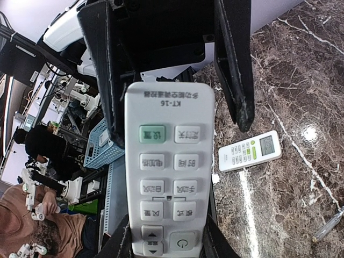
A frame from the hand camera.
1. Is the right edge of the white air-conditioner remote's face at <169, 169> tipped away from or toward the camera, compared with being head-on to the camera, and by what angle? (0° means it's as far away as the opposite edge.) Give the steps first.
Normal (right, down, forward): (0.03, 0.08, -1.00)
Result: 1 degree away from the camera
